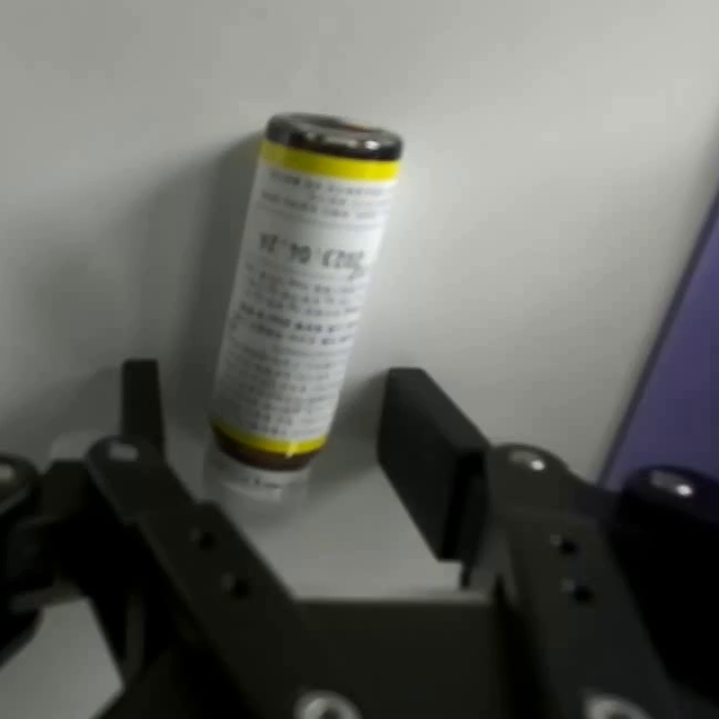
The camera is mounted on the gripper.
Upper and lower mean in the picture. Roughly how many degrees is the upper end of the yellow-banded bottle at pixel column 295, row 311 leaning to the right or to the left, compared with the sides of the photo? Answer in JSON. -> {"direction": "right", "degrees": 14}
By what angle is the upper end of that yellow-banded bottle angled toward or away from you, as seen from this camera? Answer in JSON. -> {"direction": "toward", "degrees": 23}
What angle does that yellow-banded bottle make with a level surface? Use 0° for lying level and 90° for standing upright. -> 2°.
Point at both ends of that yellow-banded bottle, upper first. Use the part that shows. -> column 343, row 119 and column 249, row 498
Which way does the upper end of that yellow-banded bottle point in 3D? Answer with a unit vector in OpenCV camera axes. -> x=0.25, y=-0.88, z=-0.40
